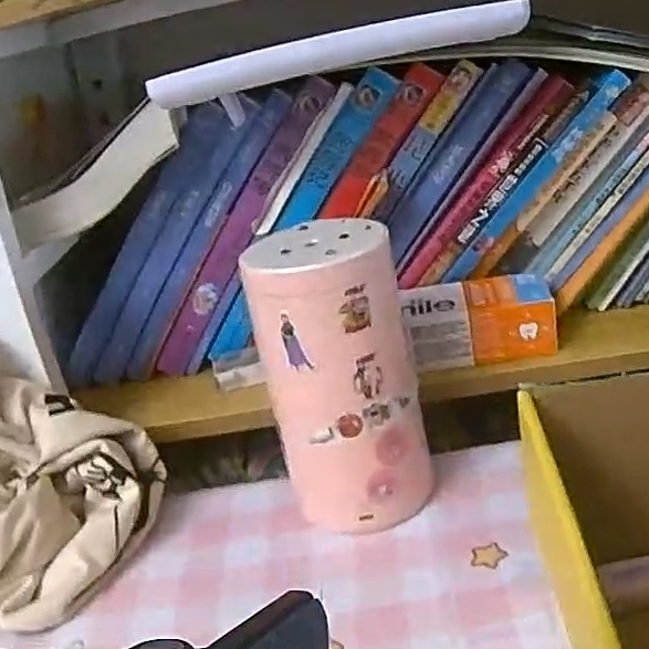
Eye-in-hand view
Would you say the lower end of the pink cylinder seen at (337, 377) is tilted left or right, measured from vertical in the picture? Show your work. Ends: lower (374, 531); upper (306, 222)
Result: Right.
